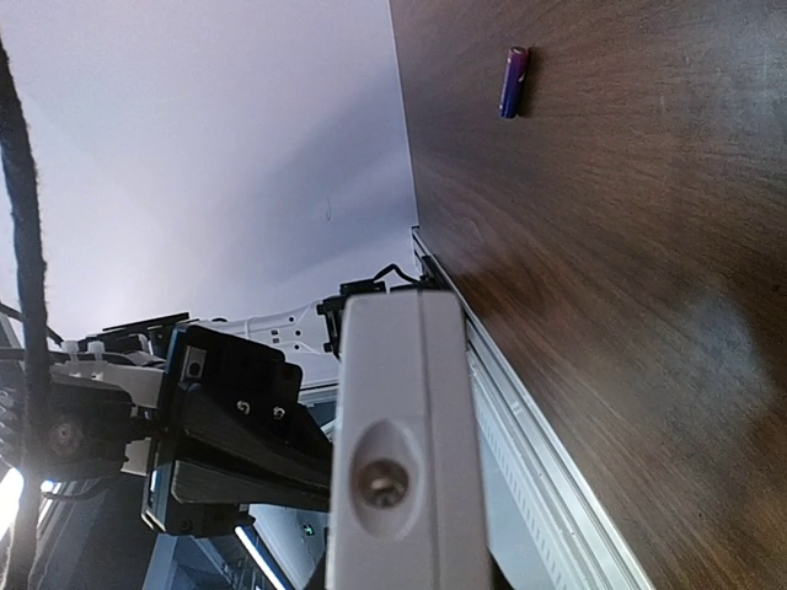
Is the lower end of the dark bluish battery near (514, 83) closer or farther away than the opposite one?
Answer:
farther away
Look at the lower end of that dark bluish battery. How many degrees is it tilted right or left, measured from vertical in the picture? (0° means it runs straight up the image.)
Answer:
10 deg left
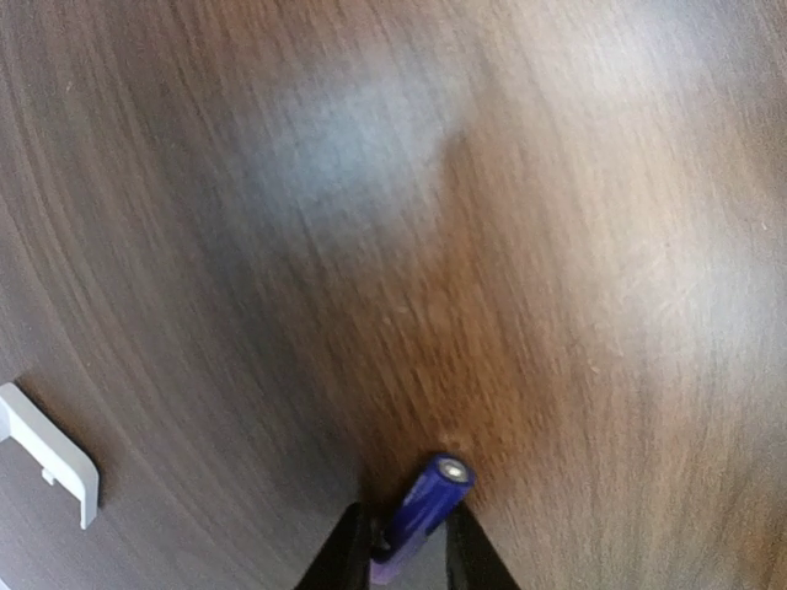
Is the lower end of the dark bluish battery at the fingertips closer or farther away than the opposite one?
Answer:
farther away
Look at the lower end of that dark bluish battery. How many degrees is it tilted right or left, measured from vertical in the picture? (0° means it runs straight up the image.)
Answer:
37 deg left
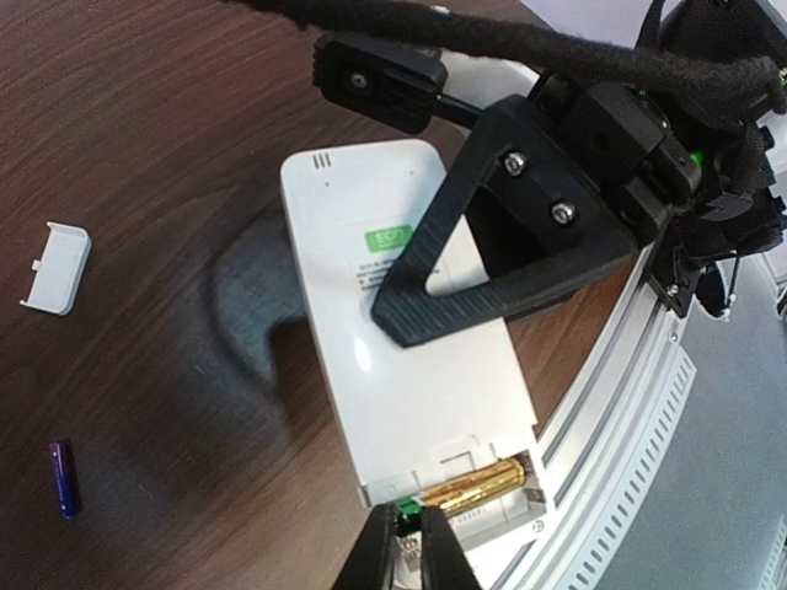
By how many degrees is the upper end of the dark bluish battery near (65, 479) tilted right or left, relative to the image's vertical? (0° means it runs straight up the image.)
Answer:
11 deg left
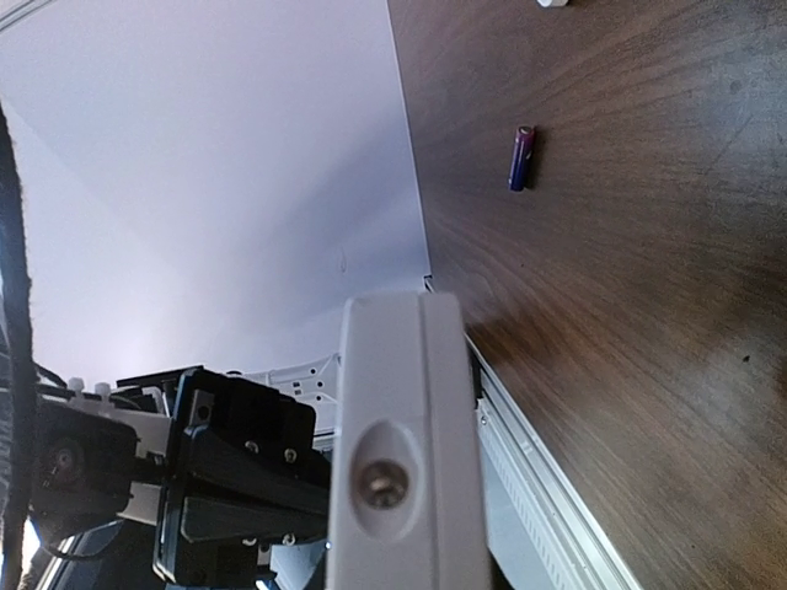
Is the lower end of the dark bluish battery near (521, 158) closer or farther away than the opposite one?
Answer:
farther away
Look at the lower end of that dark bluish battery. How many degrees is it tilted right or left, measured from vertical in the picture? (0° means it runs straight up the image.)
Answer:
10 deg left
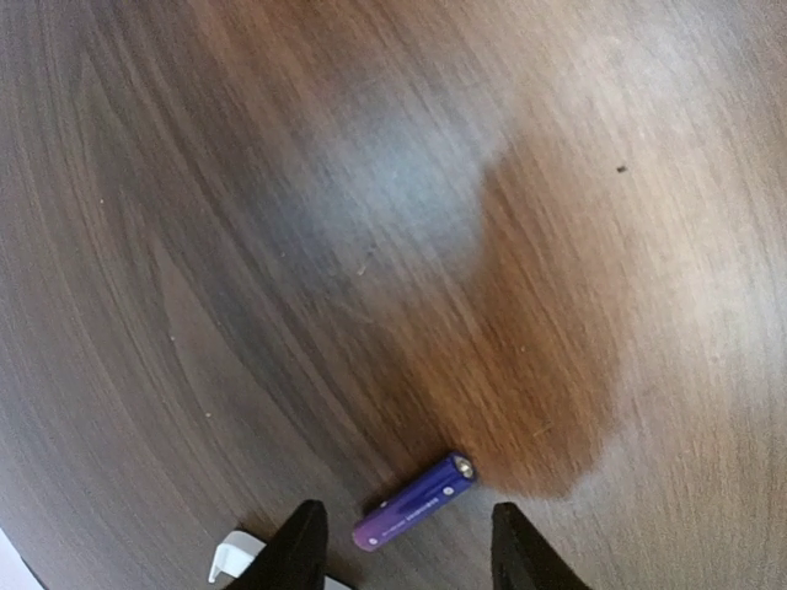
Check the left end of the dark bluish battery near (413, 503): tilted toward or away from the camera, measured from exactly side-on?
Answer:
away from the camera
